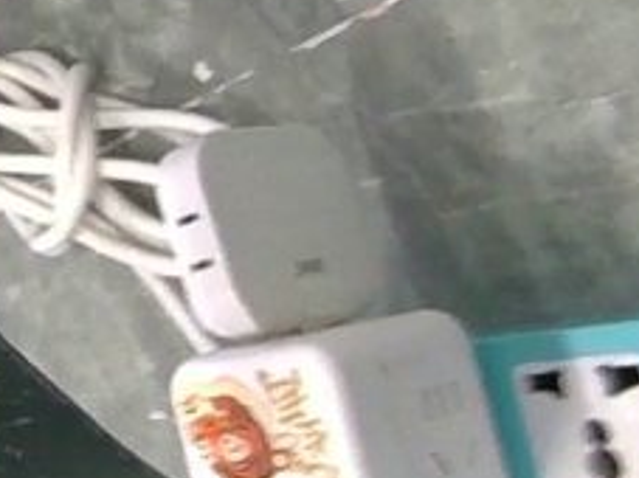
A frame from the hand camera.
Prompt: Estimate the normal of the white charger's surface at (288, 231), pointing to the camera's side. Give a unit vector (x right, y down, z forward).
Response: x=0.75, y=-0.28, z=-0.60

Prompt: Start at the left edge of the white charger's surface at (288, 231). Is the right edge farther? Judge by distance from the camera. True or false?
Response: True.

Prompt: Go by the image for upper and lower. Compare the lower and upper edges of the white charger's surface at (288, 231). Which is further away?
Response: Upper.

